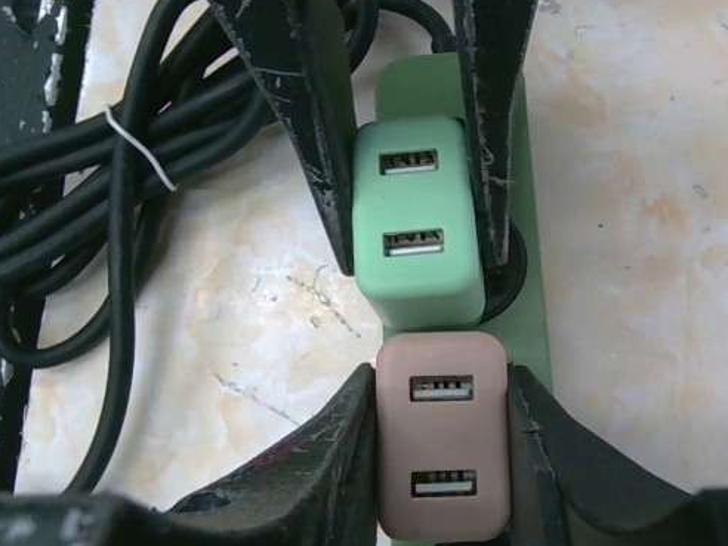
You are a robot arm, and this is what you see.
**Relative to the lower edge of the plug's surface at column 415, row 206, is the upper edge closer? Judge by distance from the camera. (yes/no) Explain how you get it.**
Normal (right, down, forward): x=-0.18, y=-0.22, z=-0.96
Result: No

